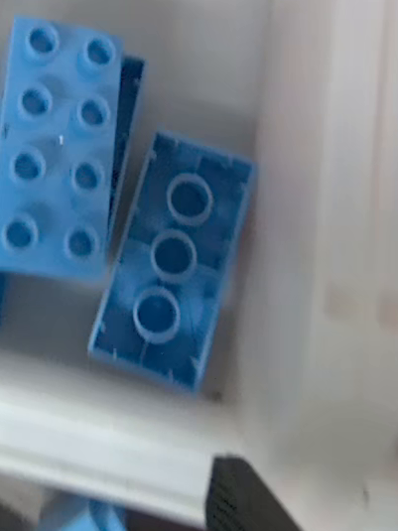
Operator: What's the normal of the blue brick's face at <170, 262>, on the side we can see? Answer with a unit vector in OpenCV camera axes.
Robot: (0.08, -0.06, -0.99)
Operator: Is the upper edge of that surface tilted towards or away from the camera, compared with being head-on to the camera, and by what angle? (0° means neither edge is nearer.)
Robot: 4° away from the camera
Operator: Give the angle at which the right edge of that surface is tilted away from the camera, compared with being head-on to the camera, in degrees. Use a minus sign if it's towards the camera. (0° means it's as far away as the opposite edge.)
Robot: 2
